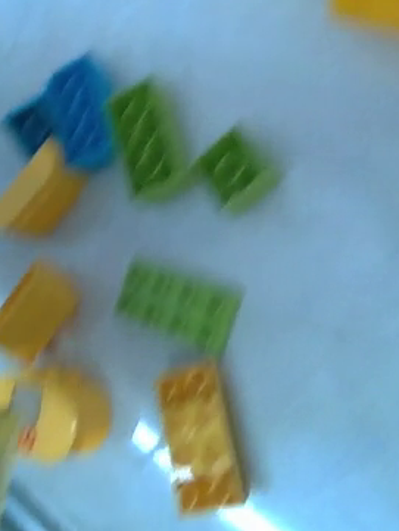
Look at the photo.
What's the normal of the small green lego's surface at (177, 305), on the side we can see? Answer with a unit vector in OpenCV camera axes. x=-0.37, y=-0.16, z=-0.92
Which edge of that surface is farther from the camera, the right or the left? Left
